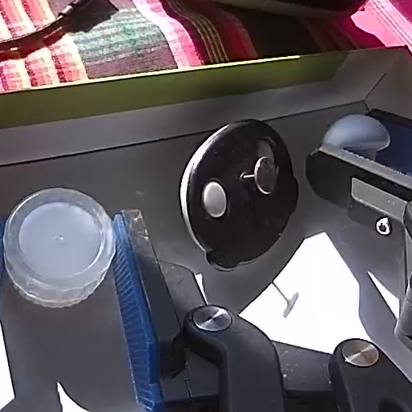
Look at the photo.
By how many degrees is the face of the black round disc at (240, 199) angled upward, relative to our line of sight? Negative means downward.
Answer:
-2
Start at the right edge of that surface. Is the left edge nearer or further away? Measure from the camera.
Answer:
Nearer.
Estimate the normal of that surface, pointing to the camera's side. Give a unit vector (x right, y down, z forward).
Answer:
[0.62, 0.04, -0.78]
